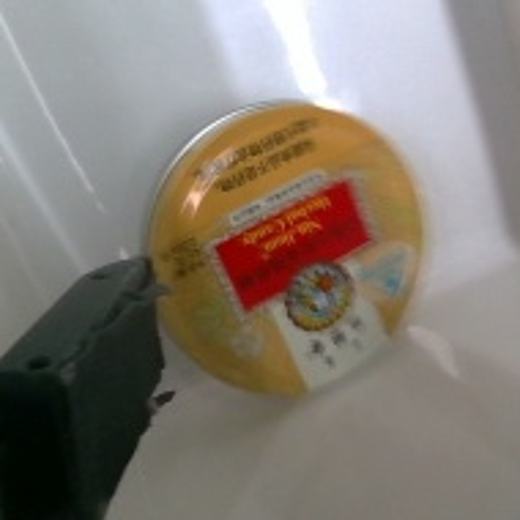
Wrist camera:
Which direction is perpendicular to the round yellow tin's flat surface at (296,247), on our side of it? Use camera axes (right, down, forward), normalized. [0.18, 0.23, -0.96]
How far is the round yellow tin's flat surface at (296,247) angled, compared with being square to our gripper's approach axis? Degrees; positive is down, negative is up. -4
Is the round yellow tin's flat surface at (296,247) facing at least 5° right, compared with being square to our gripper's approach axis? yes
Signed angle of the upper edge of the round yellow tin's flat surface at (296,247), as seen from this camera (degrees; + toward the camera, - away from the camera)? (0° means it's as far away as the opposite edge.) 13
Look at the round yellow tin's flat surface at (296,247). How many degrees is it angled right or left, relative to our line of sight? right by 14°
